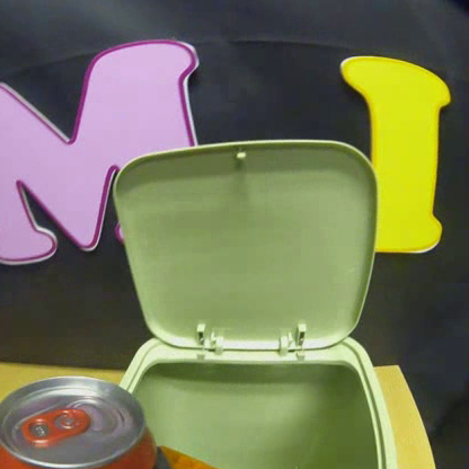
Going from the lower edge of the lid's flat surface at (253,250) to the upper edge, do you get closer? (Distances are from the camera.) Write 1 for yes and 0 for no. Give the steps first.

Normal (right, down, forward): x=-0.01, y=0.42, z=-0.91
Result: 1

